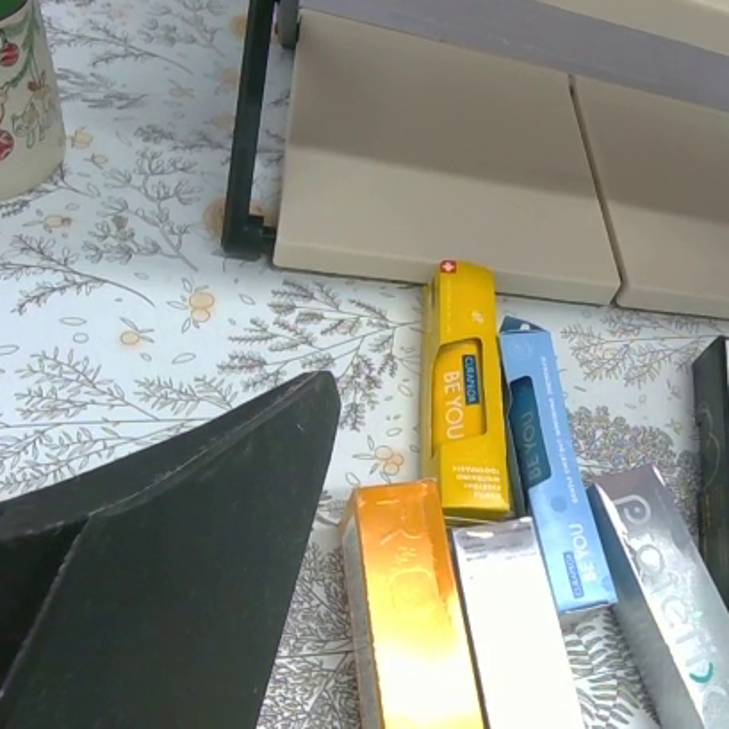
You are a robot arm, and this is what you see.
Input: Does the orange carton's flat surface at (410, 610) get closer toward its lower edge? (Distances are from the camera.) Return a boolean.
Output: true
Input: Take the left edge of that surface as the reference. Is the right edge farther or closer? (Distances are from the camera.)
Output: farther
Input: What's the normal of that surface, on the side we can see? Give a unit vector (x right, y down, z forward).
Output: [0.16, -0.50, -0.85]
